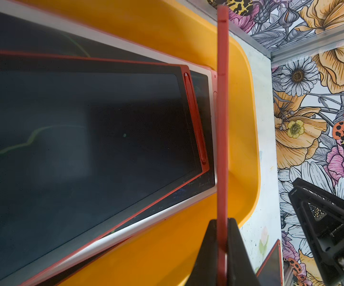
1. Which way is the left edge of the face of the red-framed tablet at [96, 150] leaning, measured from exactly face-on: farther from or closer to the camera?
closer
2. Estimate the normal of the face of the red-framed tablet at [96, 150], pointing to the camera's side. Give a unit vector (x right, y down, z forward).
x=0.51, y=-0.03, z=-0.86
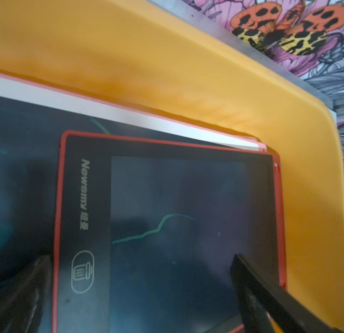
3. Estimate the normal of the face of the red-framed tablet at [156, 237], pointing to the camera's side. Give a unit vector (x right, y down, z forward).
x=0.61, y=-0.08, z=-0.79
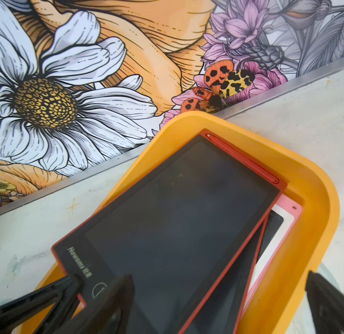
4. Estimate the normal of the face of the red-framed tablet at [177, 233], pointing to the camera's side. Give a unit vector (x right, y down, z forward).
x=-0.20, y=-0.60, z=-0.77
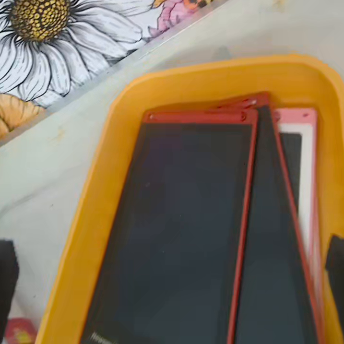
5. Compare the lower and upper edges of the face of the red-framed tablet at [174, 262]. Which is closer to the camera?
the lower edge
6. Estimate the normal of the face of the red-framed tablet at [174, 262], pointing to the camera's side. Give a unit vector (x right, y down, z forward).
x=-0.50, y=-0.37, z=-0.79
